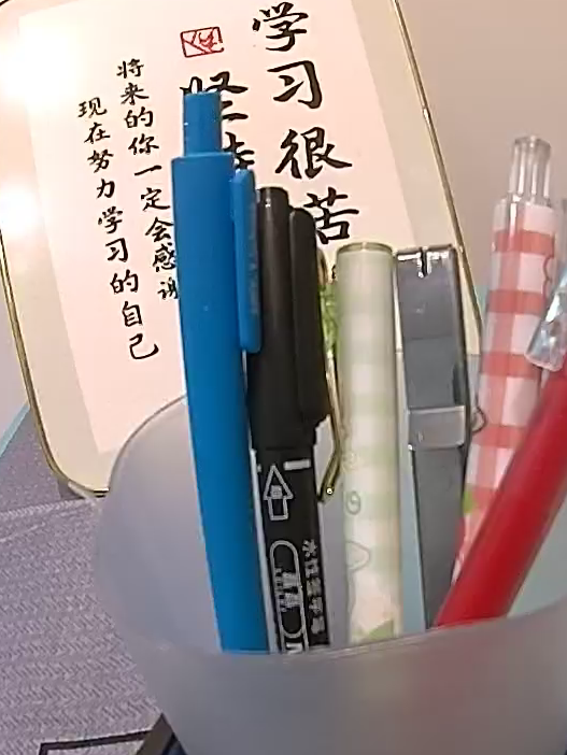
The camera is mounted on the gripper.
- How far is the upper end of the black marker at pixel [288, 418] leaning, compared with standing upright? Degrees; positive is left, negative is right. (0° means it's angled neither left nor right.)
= -9
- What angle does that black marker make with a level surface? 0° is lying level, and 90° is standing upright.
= 63 deg
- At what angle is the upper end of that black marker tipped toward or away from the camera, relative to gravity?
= 26 deg away from the camera
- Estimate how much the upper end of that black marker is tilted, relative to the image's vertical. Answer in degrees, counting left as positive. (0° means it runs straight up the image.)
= 1
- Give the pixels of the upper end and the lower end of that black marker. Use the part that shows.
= [290, 187] and [294, 652]
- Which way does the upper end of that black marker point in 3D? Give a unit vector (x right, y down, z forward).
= (-0.01, -1.00, 0.00)
